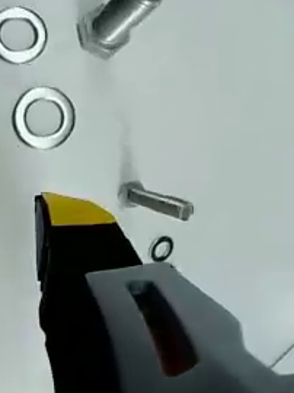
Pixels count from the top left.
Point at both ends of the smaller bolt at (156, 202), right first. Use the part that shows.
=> (193, 213) and (119, 189)
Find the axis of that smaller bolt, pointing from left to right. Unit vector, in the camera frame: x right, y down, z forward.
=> [0.50, 0.18, -0.85]
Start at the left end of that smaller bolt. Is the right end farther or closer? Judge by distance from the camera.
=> closer
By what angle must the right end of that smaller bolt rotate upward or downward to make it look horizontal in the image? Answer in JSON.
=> {"turn": "up", "degrees": 18}
